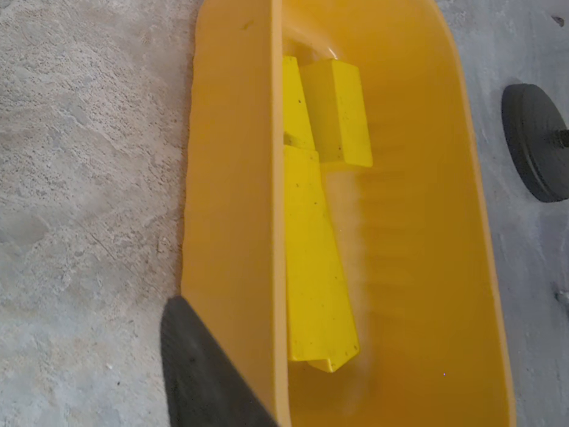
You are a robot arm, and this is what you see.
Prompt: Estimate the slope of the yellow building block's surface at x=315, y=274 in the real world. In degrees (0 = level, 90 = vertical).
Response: 3 degrees.

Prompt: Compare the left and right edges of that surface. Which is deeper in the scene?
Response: Right.

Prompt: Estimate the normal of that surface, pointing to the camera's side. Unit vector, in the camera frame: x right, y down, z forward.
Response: (0.82, -0.02, -0.57)

